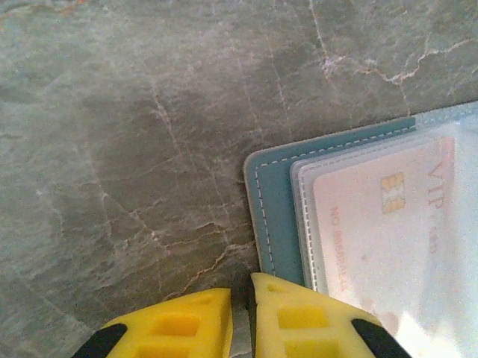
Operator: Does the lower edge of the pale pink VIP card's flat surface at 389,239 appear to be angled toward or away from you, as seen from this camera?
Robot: Away.
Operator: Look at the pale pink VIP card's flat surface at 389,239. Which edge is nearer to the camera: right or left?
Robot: Left.
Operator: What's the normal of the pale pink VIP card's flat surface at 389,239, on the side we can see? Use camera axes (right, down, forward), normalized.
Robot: (0.28, 0.16, -0.95)
